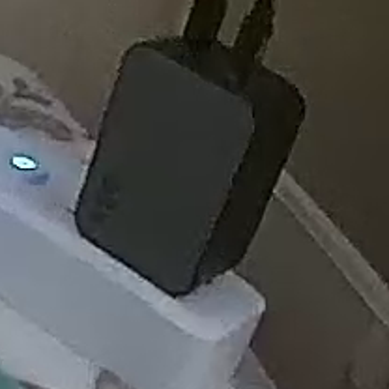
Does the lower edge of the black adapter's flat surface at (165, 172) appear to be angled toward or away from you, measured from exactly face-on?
Away.
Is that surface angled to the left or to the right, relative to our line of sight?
Left.
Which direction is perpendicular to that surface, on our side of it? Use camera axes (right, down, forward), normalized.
(-0.40, 0.23, -0.88)
